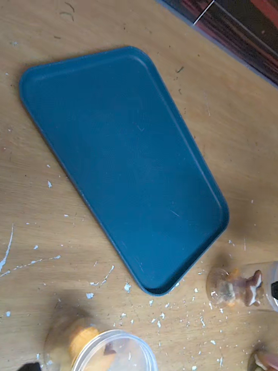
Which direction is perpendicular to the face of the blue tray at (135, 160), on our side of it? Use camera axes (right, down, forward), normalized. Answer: (0.50, -0.31, -0.81)
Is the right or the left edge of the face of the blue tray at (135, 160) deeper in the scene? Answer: The right edge
